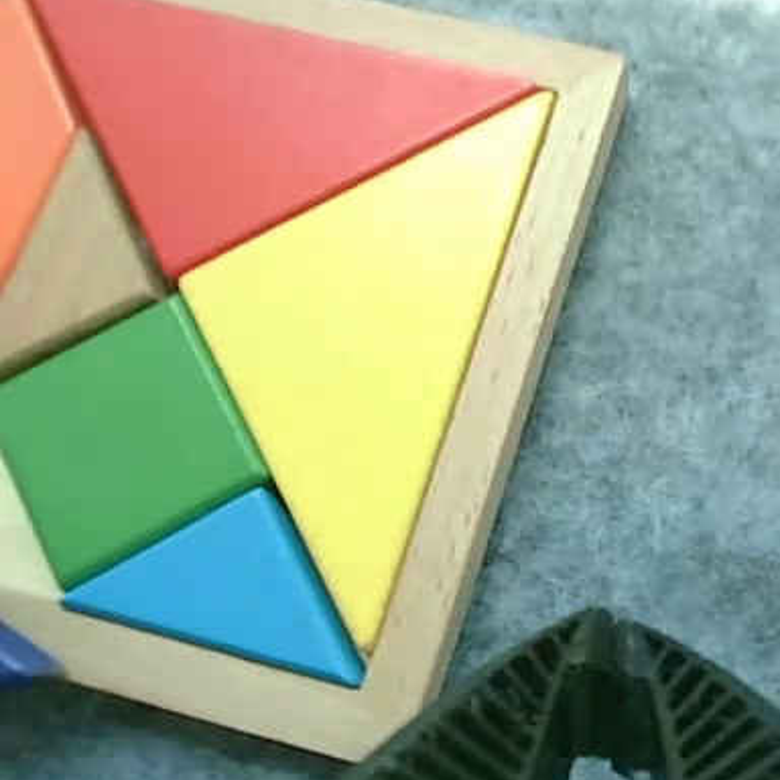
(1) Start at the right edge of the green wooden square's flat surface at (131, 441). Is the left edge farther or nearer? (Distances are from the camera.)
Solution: Farther
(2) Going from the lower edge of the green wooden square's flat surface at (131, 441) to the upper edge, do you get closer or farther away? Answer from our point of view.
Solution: Farther away
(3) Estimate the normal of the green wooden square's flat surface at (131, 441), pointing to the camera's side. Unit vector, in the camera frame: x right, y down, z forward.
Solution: (-0.29, -0.28, -0.91)
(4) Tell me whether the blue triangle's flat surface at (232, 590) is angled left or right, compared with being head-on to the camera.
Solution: Left
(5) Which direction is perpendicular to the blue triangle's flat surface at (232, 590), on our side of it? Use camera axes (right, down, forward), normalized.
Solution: (-0.29, -0.26, -0.92)
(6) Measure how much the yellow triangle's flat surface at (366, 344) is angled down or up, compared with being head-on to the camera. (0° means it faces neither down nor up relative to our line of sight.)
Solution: Up by 20 degrees
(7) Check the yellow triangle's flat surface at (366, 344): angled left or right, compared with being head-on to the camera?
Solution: Left
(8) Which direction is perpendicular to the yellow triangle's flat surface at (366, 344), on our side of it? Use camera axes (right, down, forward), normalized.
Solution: (-0.27, -0.28, -0.92)
